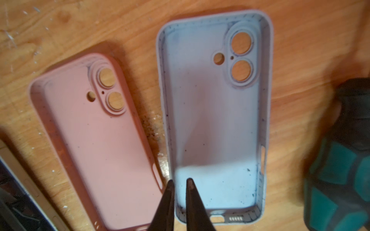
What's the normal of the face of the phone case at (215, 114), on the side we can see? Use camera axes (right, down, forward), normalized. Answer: [-0.01, 0.22, -0.97]
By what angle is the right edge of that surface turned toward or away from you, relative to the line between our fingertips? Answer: Toward by 3 degrees
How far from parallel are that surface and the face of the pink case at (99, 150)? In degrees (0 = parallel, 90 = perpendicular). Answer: 1 degree
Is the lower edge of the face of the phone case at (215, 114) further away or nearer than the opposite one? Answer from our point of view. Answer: Further away
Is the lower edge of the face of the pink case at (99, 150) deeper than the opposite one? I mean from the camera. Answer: Yes
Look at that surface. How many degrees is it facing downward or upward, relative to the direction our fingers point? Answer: Up by 15 degrees
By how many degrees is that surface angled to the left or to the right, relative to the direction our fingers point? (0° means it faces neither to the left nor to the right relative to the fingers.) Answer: Left by 4 degrees
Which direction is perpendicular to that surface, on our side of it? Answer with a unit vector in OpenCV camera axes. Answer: [-0.02, 0.23, -0.97]
